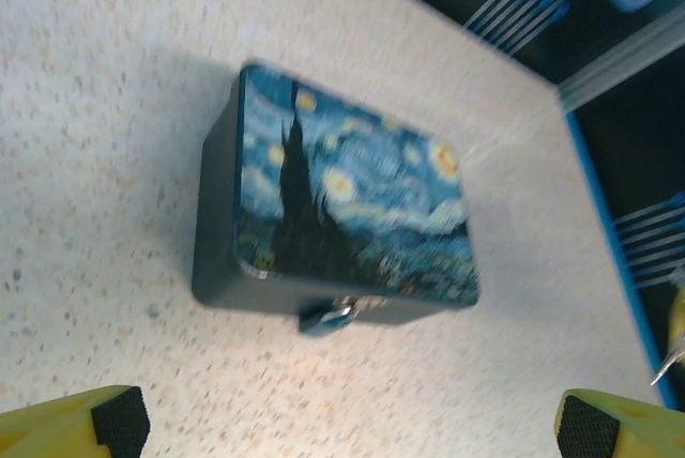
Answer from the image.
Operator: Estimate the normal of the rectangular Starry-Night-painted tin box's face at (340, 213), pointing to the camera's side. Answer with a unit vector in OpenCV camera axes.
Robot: [0.56, -0.37, -0.74]
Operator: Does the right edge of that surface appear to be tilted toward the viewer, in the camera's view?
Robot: no
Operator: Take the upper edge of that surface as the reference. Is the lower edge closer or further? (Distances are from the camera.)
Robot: closer
